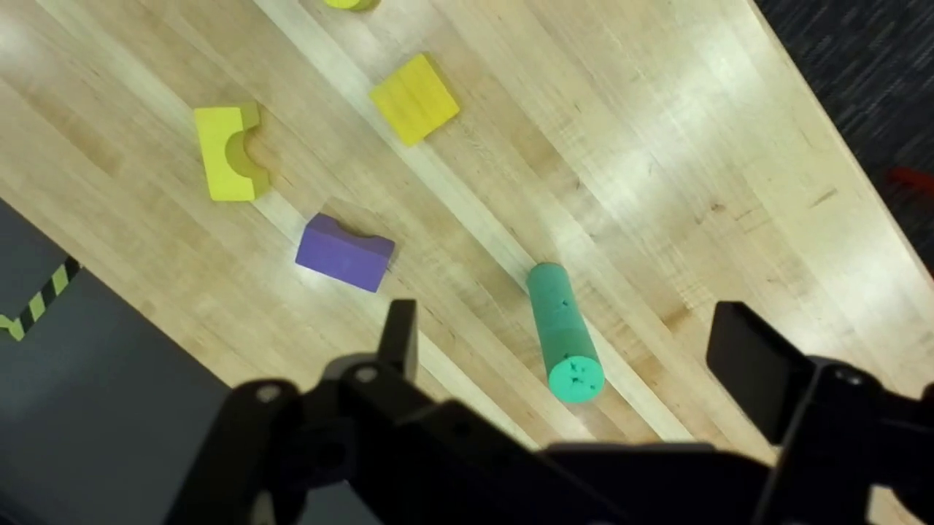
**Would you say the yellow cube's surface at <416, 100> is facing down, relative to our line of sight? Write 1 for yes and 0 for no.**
1

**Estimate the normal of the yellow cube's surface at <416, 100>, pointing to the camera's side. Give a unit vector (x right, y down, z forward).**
x=-0.02, y=0.42, z=-0.91

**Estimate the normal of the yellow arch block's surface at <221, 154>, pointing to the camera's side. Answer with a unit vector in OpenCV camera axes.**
x=-0.03, y=0.39, z=-0.92

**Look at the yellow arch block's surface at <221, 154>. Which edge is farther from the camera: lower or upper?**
lower

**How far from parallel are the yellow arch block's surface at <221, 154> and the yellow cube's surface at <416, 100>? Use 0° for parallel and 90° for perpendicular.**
2°

